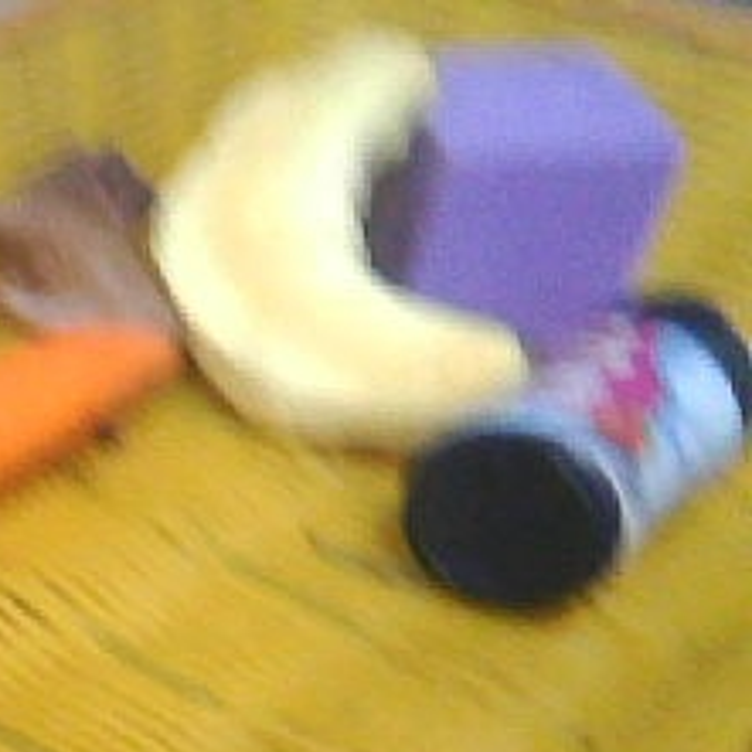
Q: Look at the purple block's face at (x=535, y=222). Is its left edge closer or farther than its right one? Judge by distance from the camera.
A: closer
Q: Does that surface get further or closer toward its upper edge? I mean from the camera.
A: closer
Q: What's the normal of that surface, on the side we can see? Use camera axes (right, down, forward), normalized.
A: [0.29, 0.55, -0.79]
